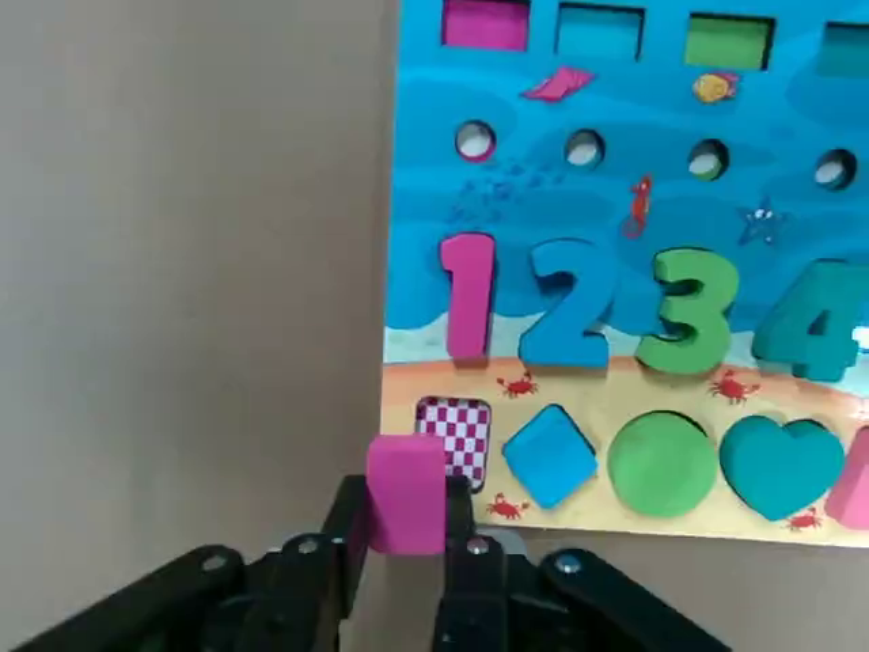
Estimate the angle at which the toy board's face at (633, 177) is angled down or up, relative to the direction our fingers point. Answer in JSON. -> {"direction": "down", "degrees": 4}
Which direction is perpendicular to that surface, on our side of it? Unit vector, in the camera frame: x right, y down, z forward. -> [-0.01, 0.18, -0.98]
